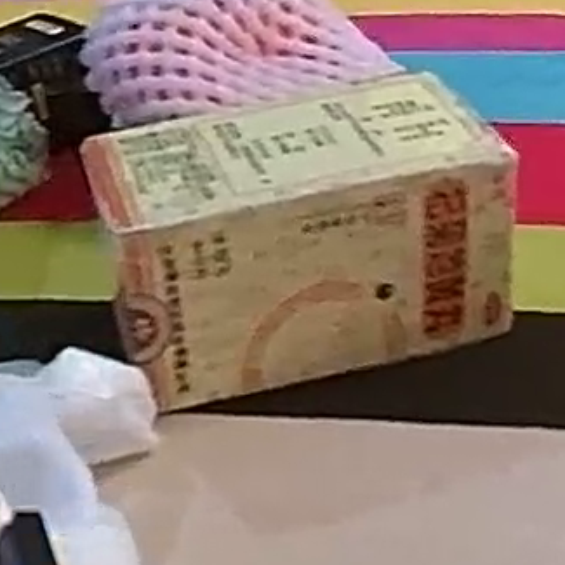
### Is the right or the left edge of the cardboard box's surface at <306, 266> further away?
right

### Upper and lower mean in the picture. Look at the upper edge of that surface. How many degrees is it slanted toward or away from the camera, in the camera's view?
29 degrees toward

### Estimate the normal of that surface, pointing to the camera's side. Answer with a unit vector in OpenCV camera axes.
x=0.31, y=0.46, z=-0.83

